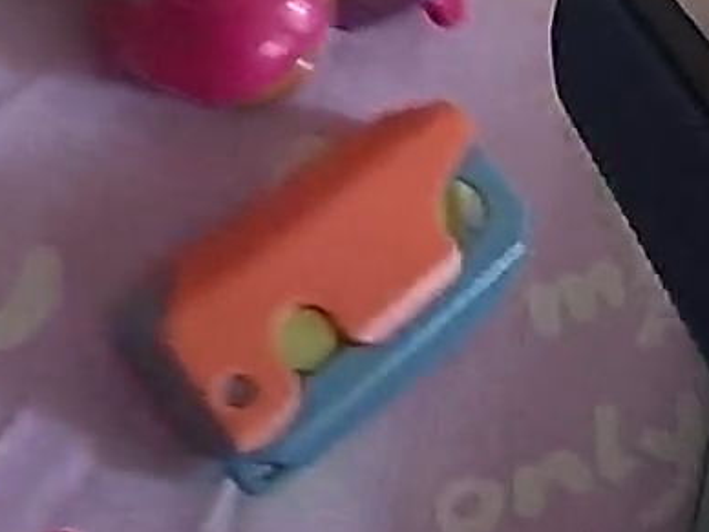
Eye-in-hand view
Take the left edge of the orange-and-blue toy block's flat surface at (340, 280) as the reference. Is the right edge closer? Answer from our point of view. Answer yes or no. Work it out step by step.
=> Normal (right, down, forward): x=0.51, y=-0.14, z=-0.85
Result: No
